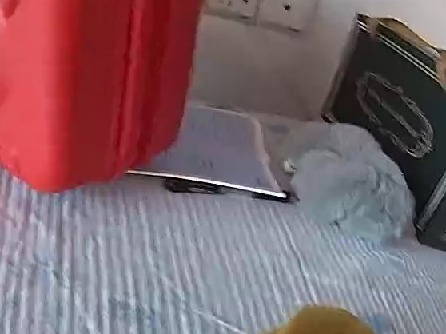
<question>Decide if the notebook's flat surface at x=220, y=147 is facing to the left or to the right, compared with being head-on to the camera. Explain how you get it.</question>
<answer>Normal (right, down, forward): x=0.26, y=-0.80, z=-0.53
Result: right</answer>
